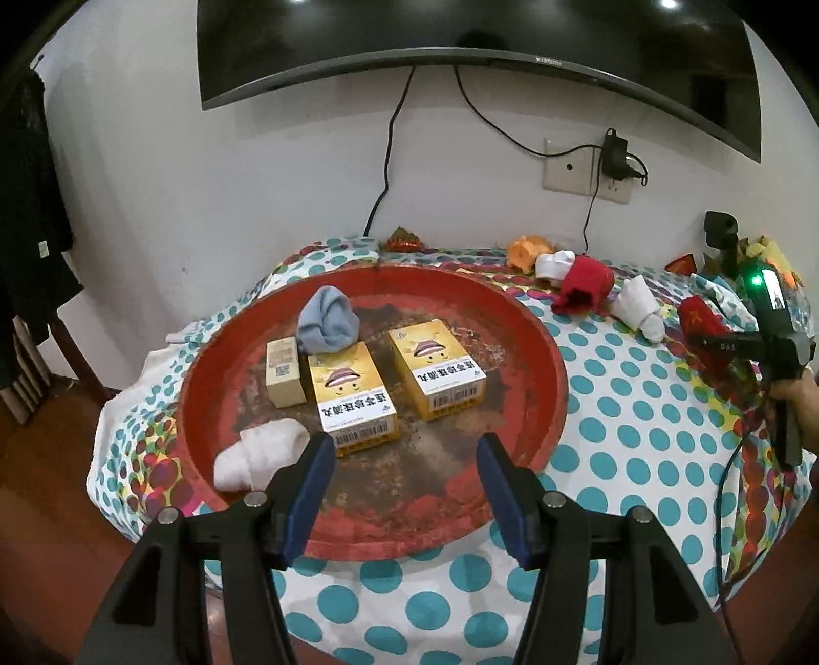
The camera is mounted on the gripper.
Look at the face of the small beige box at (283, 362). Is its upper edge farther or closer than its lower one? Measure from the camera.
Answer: Farther
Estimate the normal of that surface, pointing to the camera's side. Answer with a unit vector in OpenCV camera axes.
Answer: x=-0.05, y=-0.81, z=-0.58
